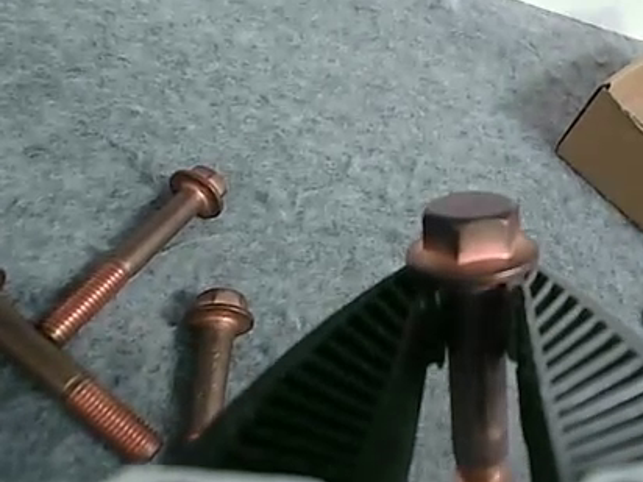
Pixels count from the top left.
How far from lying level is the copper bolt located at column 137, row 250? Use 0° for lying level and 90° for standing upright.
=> 4°
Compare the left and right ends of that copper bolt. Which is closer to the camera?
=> Left
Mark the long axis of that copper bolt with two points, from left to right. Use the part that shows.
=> column 47, row 336 and column 218, row 173
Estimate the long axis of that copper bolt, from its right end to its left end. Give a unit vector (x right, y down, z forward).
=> x=-0.49, y=0.65, z=-0.58
